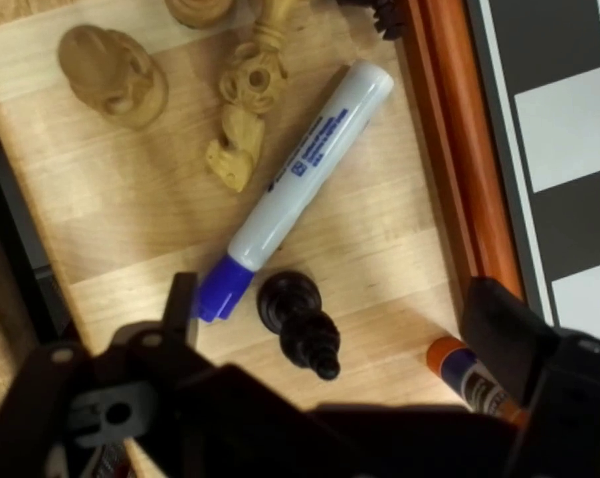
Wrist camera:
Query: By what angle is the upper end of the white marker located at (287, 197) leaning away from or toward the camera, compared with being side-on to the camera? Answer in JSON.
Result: {"direction": "toward", "degrees": 3}
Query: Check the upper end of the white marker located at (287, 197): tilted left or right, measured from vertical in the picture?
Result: Right.
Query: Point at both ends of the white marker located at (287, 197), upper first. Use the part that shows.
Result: (379, 67) and (201, 318)
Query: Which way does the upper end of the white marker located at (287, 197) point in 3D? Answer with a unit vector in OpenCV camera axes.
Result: x=0.58, y=-0.81, z=-0.10
